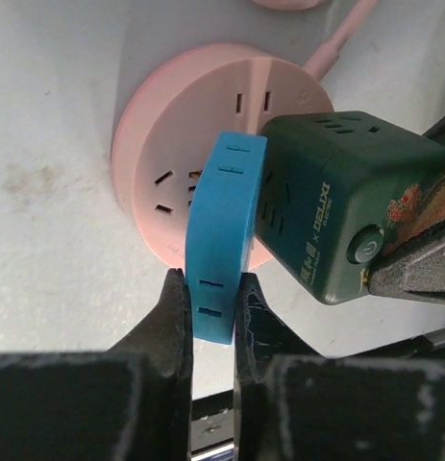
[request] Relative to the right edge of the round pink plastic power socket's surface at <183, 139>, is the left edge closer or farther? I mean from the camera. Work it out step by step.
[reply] Normal (right, down, forward): [0.45, 0.50, -0.74]
Result: Closer.
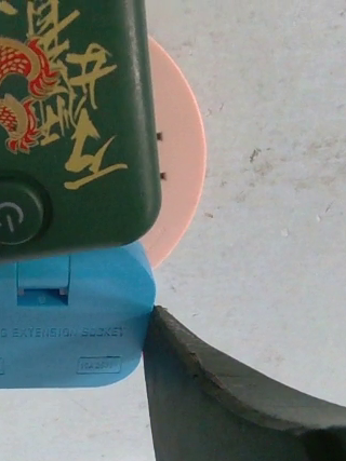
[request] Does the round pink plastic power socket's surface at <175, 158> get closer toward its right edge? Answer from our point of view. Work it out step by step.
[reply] Normal (right, down, forward): [0.25, 0.44, -0.86]
Result: No.
